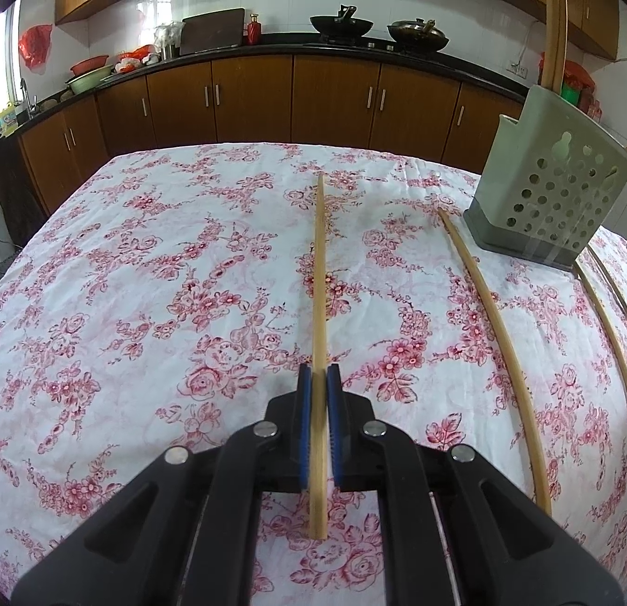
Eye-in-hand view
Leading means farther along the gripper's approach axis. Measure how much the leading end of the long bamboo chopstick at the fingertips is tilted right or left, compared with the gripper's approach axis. 1 deg right.
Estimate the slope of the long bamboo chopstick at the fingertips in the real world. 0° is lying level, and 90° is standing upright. 1 deg.
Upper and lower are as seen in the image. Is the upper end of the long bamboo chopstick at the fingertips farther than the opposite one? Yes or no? Yes.
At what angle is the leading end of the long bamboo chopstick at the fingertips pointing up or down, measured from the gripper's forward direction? 35 deg up.
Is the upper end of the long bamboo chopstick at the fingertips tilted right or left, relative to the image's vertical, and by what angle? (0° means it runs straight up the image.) 0 deg.
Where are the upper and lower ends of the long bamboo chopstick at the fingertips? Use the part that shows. column 320, row 173 and column 318, row 539
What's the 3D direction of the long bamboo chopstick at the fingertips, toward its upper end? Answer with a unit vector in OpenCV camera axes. (0.02, -0.77, 0.64)
